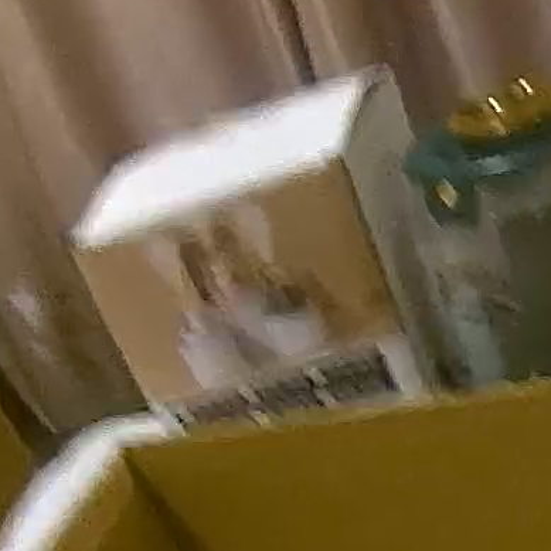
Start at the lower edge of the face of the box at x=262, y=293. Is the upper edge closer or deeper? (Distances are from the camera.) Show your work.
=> Normal (right, down, forward): [-0.24, 0.44, -0.87]
Result: Closer
